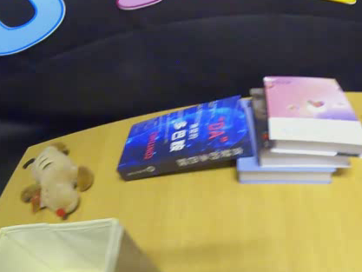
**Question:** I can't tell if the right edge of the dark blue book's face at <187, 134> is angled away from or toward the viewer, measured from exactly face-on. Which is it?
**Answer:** toward the viewer

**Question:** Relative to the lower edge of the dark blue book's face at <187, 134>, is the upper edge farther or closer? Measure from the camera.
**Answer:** farther

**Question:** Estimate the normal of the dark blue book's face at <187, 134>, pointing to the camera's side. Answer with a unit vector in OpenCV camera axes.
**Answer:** x=-0.41, y=-0.74, z=-0.53

